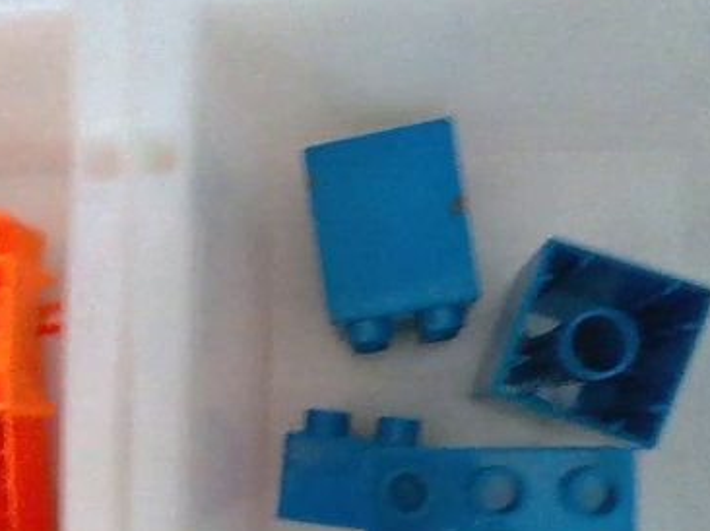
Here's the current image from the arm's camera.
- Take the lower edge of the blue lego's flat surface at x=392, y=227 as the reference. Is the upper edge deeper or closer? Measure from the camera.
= deeper
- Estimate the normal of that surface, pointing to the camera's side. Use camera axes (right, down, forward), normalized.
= x=-0.02, y=-0.18, z=-0.98
